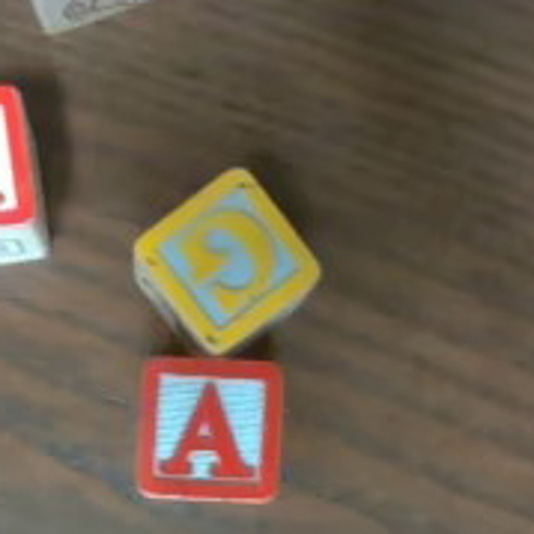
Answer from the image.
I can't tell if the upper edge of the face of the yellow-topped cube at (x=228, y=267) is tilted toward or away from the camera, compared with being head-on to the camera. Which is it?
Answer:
away
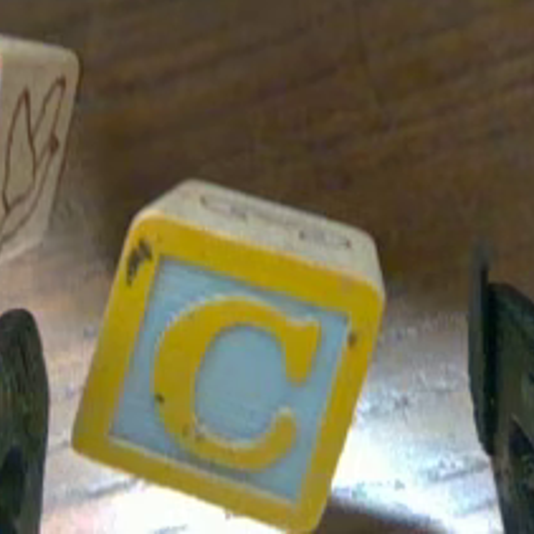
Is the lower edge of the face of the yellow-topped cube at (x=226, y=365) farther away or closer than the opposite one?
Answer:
farther away
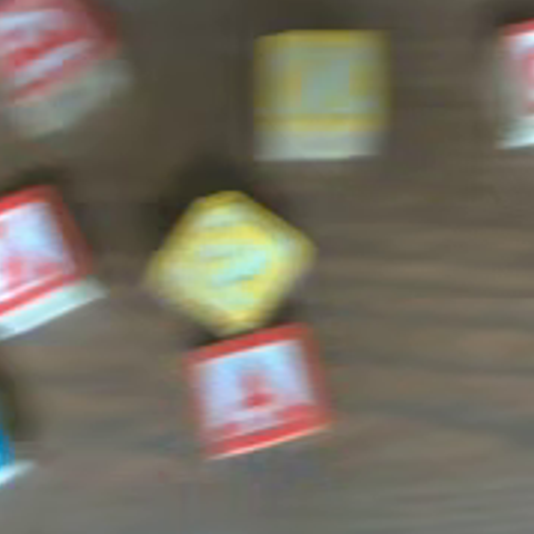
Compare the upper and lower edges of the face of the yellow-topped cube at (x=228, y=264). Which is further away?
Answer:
upper
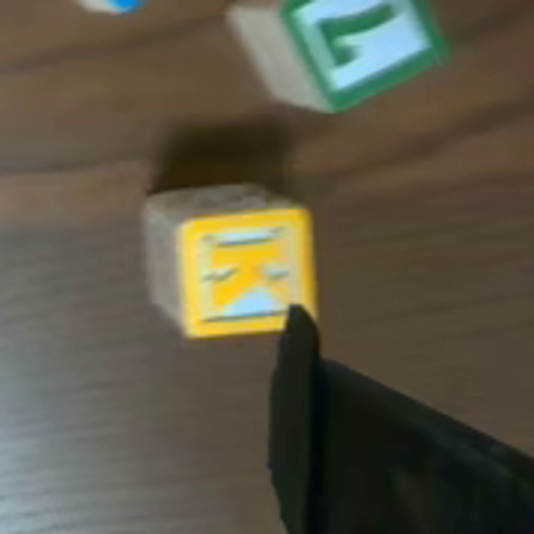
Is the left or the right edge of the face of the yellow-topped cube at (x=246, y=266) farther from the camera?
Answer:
right
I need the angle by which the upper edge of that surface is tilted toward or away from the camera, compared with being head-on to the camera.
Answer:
16 deg toward
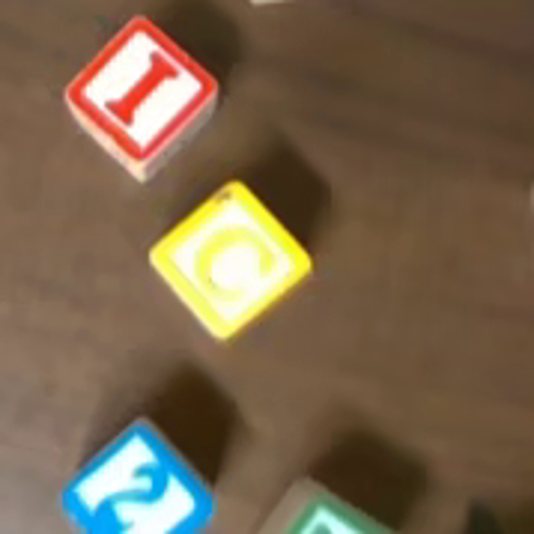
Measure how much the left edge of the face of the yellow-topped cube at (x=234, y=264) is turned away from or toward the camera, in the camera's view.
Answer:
4 deg toward
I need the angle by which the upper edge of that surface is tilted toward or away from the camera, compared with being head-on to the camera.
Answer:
4 deg away
